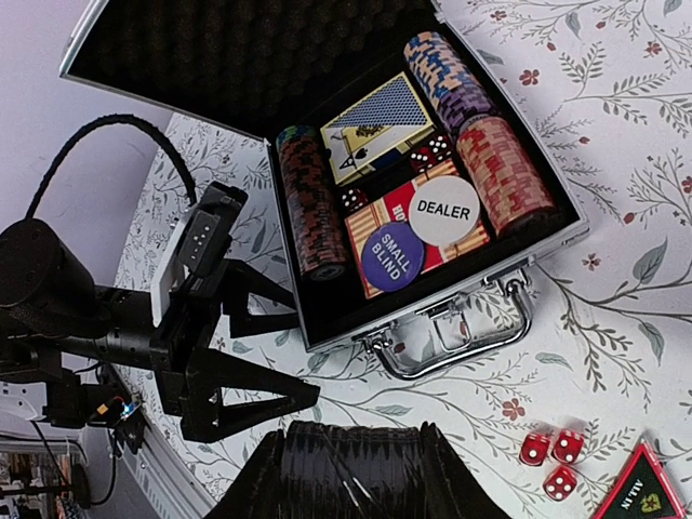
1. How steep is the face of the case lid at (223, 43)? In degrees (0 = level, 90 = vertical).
81 deg
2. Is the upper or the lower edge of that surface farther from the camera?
the lower edge
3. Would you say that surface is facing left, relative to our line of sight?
no
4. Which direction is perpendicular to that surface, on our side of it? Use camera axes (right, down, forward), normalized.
(0.41, 0.85, -0.32)
